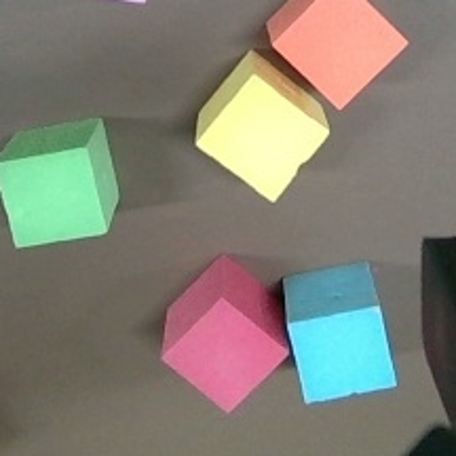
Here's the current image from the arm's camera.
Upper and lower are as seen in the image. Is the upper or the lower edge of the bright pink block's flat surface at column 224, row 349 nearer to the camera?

The upper edge.

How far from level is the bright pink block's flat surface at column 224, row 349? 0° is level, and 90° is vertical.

2 degrees.

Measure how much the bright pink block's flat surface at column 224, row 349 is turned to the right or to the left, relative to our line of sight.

To the left by 1 degree.

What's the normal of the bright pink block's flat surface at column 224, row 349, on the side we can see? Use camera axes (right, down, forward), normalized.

x=-0.02, y=0.42, z=-0.91

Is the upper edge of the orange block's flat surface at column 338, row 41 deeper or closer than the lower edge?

Closer.

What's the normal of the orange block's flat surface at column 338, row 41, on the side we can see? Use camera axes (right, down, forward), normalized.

x=-0.05, y=0.43, z=-0.90

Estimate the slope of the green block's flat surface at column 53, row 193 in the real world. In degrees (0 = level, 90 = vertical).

1 degree.

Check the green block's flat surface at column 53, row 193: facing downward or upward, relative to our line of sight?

Downward.

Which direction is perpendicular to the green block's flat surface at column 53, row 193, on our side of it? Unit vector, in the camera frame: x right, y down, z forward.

x=-0.01, y=0.46, z=-0.89

